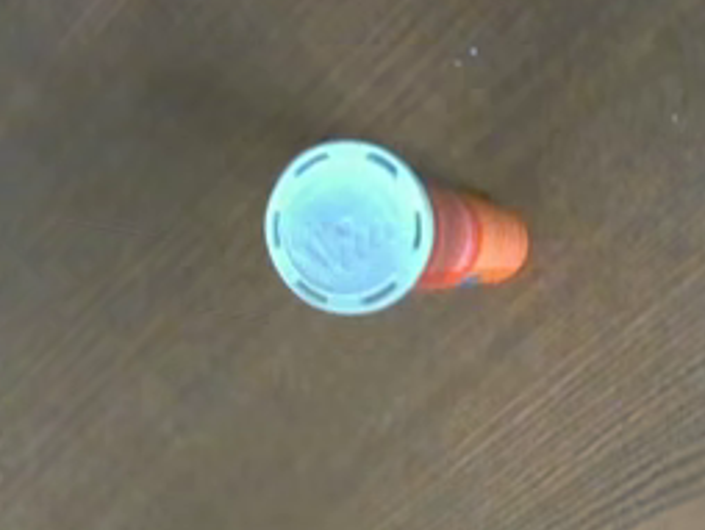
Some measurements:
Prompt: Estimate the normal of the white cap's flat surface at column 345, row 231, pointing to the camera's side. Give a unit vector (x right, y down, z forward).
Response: (-0.34, -0.01, -0.94)

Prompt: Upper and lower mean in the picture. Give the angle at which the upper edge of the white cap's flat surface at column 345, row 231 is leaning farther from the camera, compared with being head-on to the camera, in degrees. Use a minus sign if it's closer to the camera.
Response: 3

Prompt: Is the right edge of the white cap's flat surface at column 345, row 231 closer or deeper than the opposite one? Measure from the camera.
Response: closer

